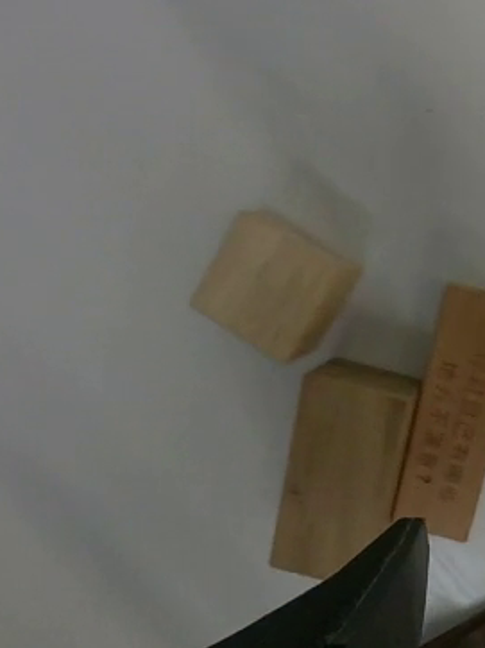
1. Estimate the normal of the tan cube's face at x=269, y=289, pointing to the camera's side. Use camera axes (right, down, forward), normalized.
[-0.35, 0.07, -0.93]
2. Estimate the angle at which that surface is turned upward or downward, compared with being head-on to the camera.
2° downward
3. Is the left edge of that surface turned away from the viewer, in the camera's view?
yes
